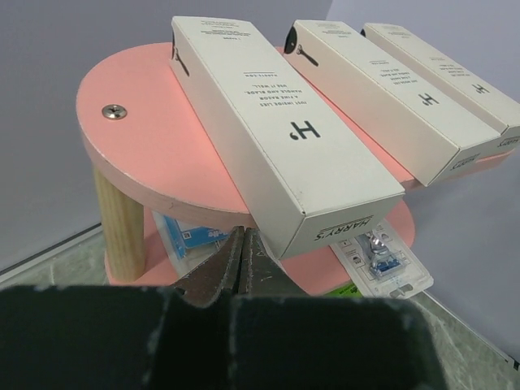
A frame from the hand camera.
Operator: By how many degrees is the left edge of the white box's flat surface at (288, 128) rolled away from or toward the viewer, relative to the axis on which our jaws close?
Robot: toward by 13°
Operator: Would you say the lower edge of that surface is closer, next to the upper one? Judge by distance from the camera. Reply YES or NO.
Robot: YES
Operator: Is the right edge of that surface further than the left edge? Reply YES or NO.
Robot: YES
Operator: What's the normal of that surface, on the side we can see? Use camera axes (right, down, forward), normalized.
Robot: (0.24, -0.65, -0.73)
